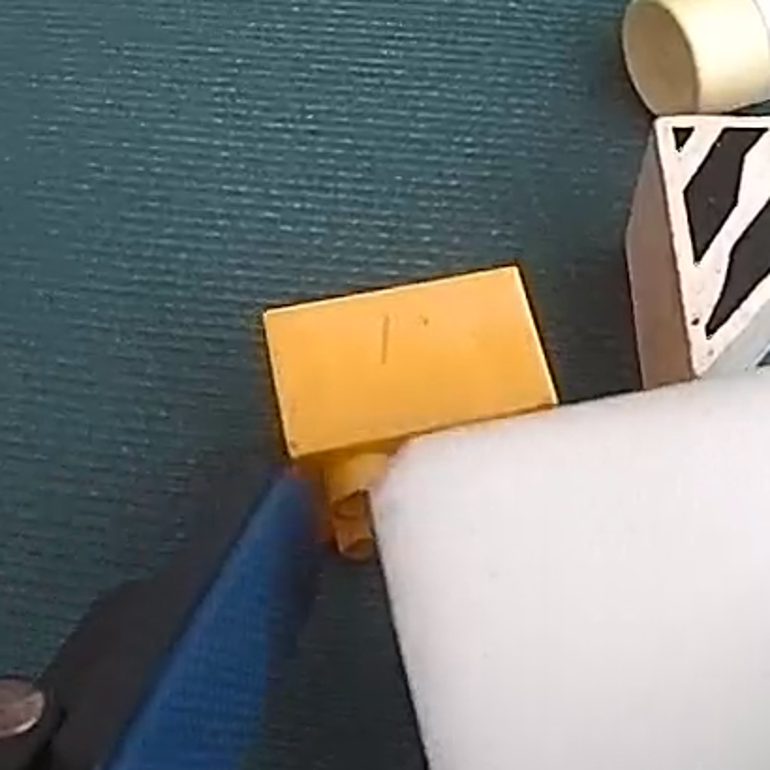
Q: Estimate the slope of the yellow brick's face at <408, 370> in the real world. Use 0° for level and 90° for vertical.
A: 4°
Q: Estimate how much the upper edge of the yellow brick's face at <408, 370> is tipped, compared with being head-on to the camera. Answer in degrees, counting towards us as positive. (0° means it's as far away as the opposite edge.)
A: -26
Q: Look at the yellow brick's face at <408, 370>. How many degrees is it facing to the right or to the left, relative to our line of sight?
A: To the left by 1°
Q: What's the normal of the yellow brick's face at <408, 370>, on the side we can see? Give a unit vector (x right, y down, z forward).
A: [-0.03, -0.42, -0.91]
